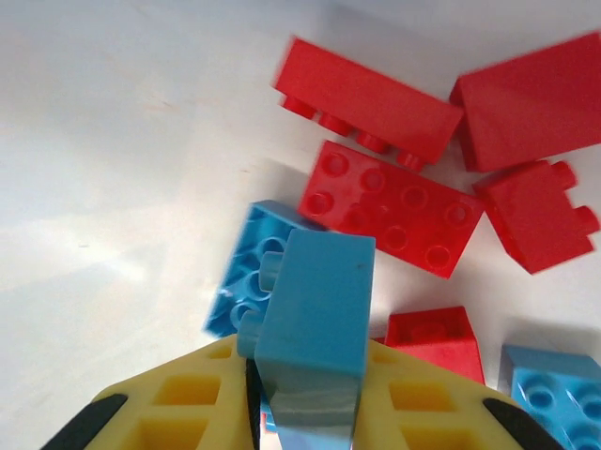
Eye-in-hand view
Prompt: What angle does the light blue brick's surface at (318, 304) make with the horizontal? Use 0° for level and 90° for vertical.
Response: 56°

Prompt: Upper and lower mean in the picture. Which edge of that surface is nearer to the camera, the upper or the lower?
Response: lower

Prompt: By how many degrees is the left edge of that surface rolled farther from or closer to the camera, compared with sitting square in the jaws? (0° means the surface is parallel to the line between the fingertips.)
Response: 3° farther

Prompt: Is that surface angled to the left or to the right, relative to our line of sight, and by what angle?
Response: 1° left

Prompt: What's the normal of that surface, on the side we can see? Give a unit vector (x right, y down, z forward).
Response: x=-0.05, y=-0.72, z=-0.69

